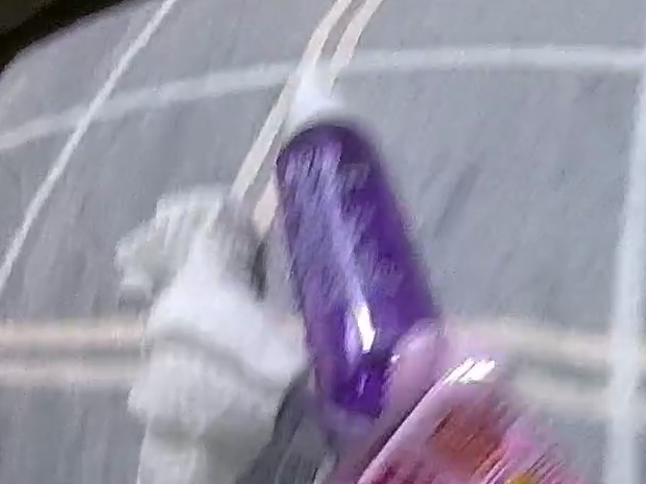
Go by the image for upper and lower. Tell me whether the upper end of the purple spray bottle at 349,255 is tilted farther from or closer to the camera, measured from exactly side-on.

Farther.

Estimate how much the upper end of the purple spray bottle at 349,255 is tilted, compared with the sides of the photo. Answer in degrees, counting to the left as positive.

12

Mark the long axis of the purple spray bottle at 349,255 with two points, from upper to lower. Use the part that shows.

312,68 and 394,444

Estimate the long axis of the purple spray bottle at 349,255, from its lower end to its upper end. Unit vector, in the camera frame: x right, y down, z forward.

(-0.15, -0.72, 0.67)

